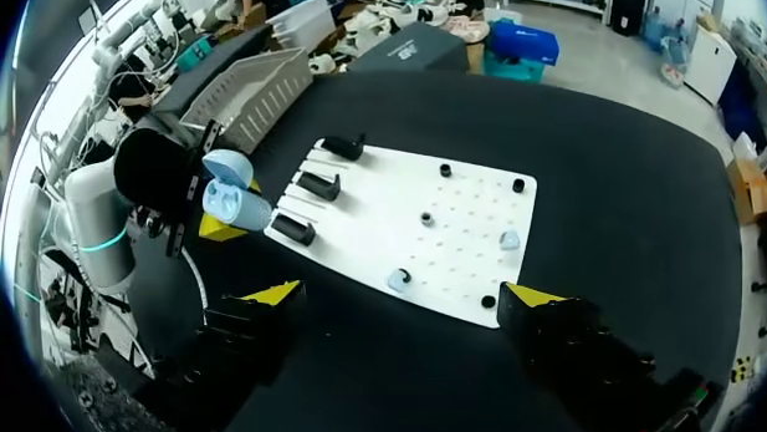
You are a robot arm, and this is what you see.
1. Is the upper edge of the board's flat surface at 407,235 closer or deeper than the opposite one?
deeper
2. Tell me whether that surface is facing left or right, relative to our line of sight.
left
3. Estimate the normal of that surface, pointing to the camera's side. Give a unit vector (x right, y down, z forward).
[-0.30, -0.44, -0.85]
